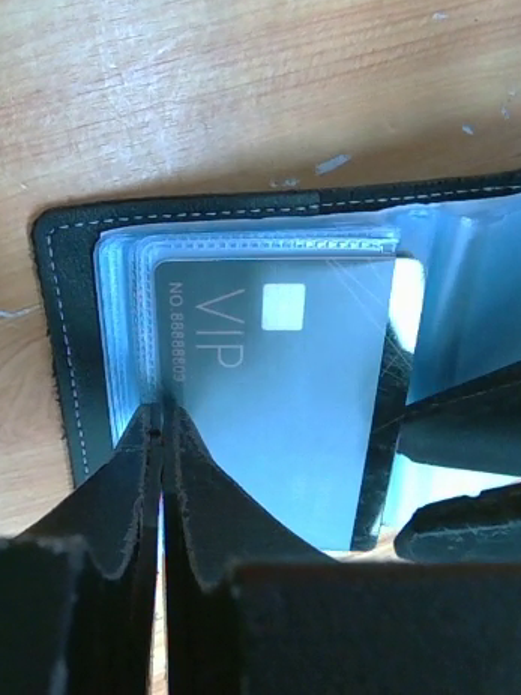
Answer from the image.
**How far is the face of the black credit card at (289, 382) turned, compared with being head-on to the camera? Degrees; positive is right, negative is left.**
11

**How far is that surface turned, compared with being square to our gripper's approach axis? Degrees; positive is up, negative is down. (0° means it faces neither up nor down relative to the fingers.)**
25

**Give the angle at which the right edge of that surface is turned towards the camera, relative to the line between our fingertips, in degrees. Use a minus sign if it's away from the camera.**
0

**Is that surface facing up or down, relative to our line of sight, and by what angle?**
30° down

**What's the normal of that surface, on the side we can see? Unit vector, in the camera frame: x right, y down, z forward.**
x=0.14, y=0.45, z=-0.88

